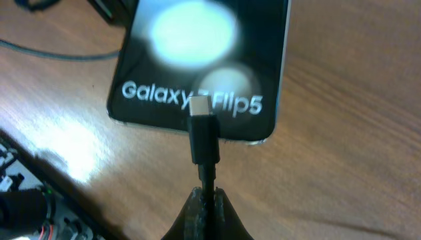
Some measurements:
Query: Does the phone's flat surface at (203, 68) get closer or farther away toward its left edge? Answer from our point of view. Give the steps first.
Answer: Normal (right, down, forward): (-0.11, -0.20, -0.97)
Result: farther away
